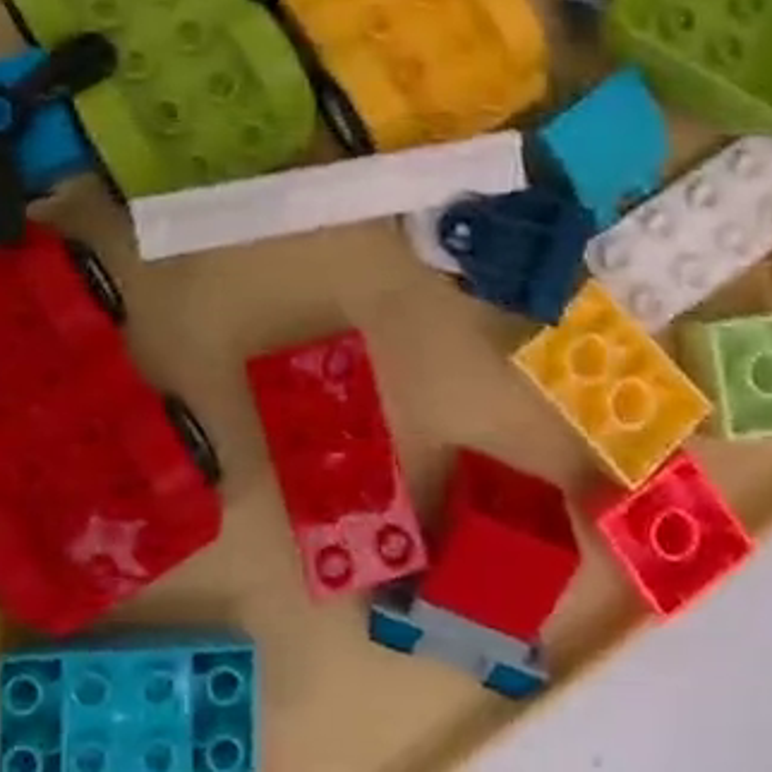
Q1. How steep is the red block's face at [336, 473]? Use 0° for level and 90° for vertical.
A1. 4 degrees

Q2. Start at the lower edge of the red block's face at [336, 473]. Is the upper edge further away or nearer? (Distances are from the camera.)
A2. nearer

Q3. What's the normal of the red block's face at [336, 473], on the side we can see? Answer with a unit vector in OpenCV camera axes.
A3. (0.10, 0.10, -0.99)

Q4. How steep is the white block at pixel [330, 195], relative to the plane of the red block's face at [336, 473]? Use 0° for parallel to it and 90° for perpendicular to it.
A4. 3 degrees

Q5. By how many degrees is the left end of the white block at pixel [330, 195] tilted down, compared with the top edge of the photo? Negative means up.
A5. 11

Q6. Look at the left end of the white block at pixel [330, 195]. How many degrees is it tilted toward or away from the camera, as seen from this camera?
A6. toward the camera by 7 degrees

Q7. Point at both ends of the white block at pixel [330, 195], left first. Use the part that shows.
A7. [135, 235] and [524, 156]

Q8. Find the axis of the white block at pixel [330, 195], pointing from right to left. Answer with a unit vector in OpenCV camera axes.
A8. (-0.97, 0.22, -0.13)

